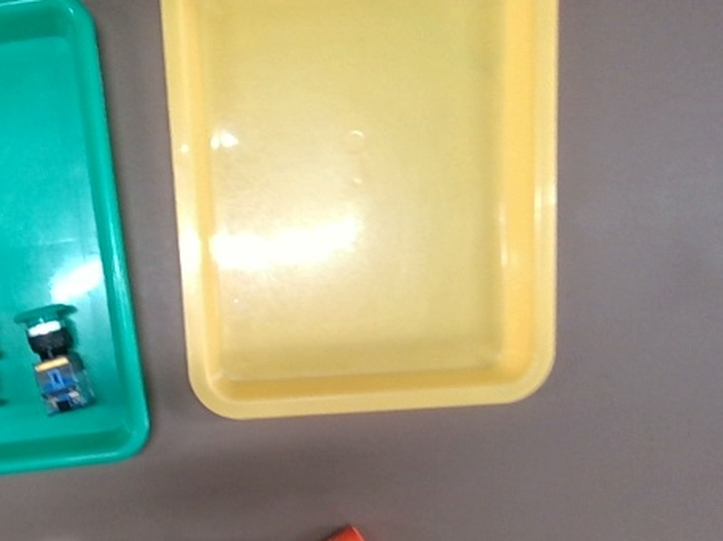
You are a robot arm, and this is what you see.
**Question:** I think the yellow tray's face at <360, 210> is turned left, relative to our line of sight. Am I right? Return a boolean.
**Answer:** False

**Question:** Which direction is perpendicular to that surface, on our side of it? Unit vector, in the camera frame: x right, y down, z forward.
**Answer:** [0.20, -0.03, -0.98]

